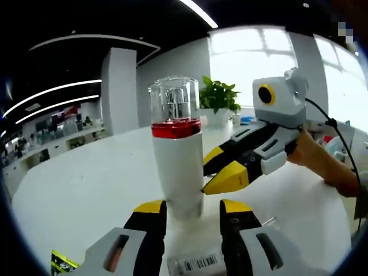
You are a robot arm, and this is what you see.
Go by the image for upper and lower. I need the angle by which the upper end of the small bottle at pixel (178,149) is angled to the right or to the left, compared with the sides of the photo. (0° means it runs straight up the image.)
5 degrees to the left.
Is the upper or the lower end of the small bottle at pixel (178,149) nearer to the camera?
The upper end.
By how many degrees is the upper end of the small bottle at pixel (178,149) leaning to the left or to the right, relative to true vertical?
0 degrees.
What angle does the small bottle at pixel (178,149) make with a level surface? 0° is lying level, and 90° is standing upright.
87 degrees.
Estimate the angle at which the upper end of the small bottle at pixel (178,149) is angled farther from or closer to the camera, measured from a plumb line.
3 degrees farther from the camera.
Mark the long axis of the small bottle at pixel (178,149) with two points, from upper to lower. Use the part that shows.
(173,76) and (186,220)
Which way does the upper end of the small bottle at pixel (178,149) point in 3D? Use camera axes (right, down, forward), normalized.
(-0.08, -0.98, -0.19)
